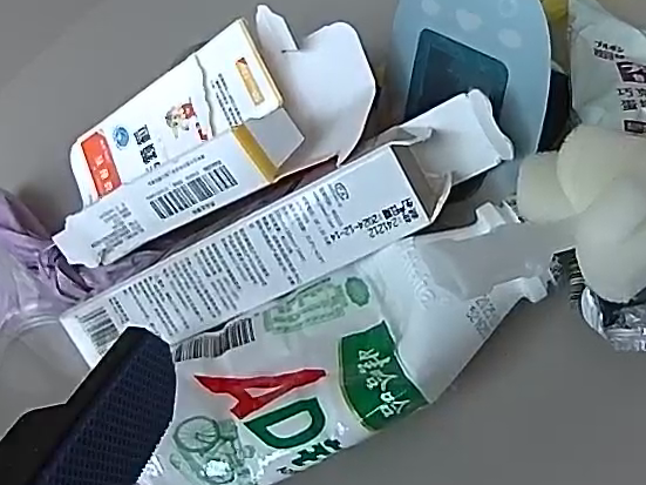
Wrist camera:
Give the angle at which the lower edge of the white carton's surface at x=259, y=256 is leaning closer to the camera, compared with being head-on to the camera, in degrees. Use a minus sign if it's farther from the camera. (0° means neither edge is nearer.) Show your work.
Normal (right, down, forward): (-0.23, 0.28, -0.93)
Result: -18
